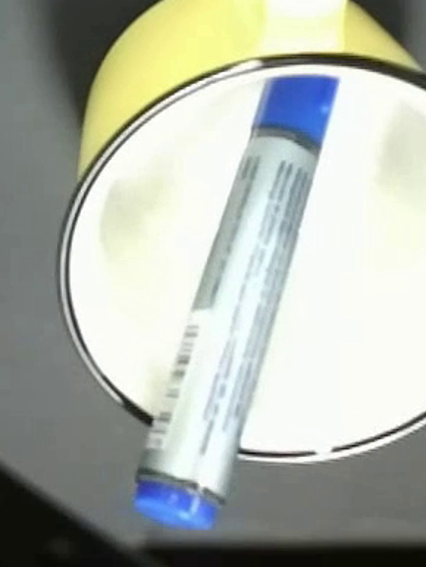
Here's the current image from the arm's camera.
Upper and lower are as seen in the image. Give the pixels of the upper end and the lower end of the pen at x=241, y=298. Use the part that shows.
x=313, y=73 and x=169, y=527
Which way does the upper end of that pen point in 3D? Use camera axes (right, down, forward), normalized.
(0.31, -0.95, 0.06)
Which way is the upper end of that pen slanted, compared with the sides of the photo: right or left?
Right.
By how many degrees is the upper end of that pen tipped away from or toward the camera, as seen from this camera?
Away by 3 degrees.
